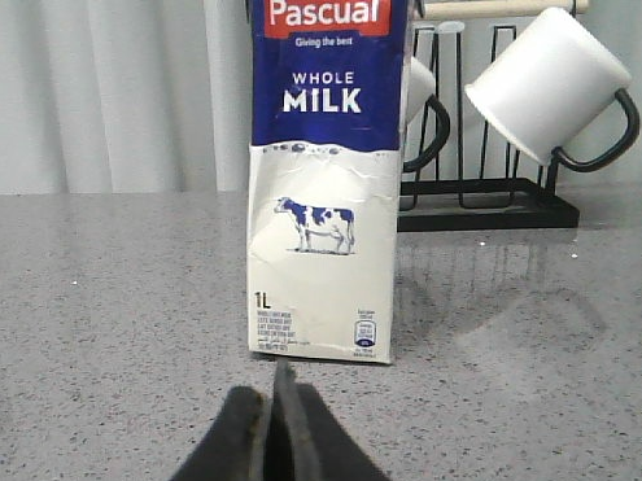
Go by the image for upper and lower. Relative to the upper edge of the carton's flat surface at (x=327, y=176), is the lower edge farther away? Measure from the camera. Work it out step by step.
Normal (right, down, forward): (-0.16, 0.27, -0.95)
Result: Yes.

